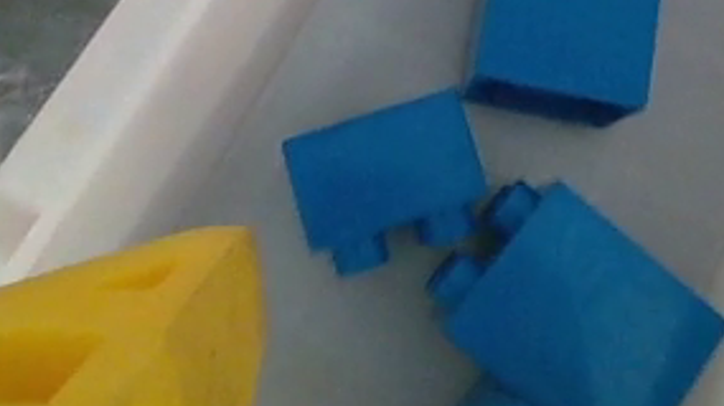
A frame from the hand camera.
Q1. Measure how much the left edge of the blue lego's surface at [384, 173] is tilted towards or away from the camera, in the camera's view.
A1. 1 degree towards

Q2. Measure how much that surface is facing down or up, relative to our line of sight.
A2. 4 degrees up

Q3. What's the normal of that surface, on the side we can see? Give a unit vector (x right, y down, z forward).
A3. [-0.01, -0.04, -1.00]

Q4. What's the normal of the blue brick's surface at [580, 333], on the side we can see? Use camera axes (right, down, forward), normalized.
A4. [-0.03, -0.06, -1.00]

